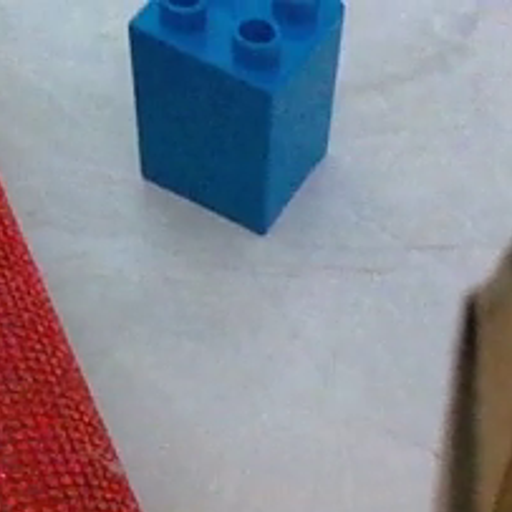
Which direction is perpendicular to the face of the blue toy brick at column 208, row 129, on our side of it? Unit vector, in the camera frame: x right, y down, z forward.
(-0.46, 0.64, -0.62)
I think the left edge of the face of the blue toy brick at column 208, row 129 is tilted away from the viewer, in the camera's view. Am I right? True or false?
True
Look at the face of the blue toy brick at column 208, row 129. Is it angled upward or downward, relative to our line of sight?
Downward
